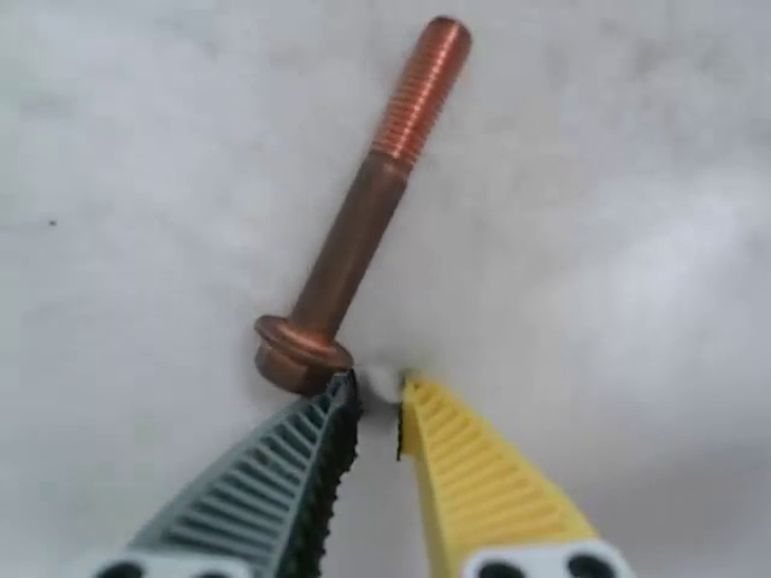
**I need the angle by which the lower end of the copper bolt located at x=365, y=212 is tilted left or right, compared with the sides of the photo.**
25 deg left.

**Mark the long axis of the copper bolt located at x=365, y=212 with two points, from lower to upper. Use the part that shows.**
x=281, y=388 and x=456, y=20

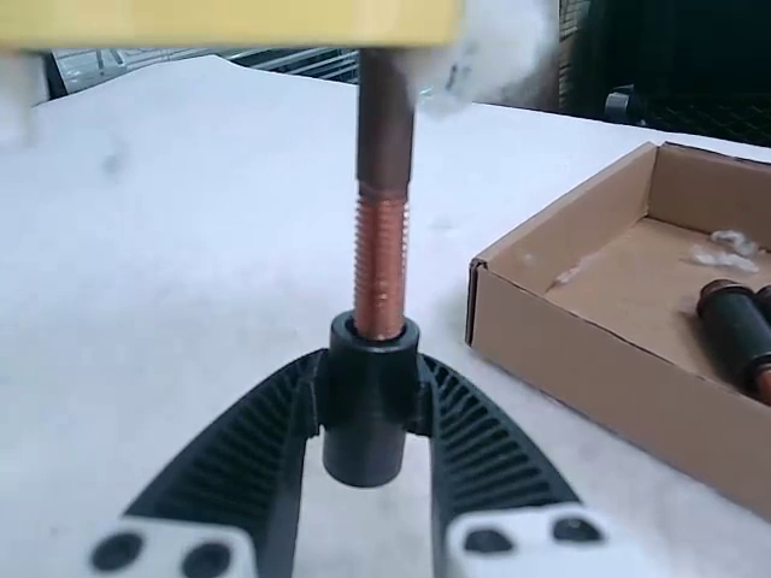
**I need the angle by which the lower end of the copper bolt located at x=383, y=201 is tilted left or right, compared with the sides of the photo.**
2 deg left.

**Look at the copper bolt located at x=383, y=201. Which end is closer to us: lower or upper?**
Upper.

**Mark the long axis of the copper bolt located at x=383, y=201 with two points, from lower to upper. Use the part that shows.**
x=379, y=340 and x=387, y=50

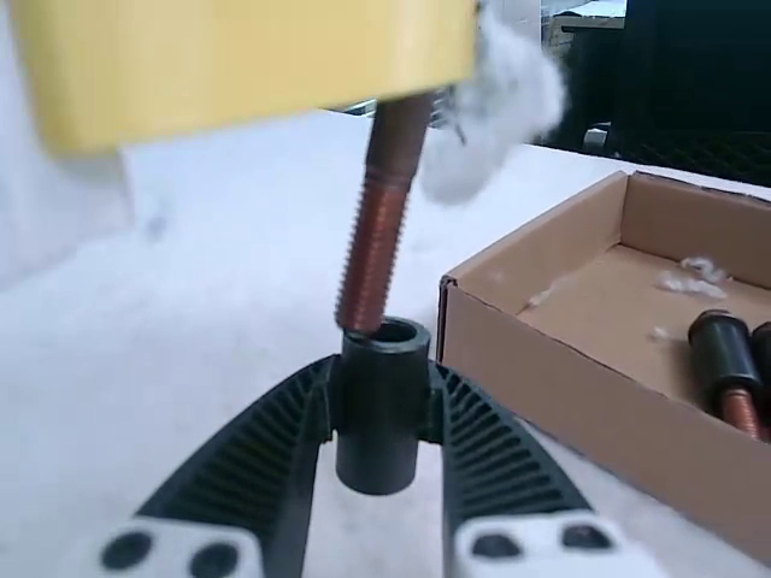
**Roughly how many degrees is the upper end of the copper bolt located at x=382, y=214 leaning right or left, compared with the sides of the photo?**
12 deg right.

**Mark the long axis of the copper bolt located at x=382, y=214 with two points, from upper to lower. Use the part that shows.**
x=408, y=89 and x=358, y=332

